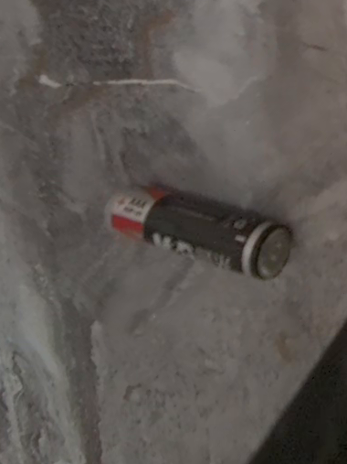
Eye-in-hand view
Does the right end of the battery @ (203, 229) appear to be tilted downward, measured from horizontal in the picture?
Yes.
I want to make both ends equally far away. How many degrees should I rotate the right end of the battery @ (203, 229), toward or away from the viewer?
Turn it 42° away from the viewer.
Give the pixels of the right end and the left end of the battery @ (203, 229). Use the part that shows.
(288, 258) and (111, 197)
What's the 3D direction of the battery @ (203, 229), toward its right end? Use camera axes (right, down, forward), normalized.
[0.66, 0.30, -0.69]
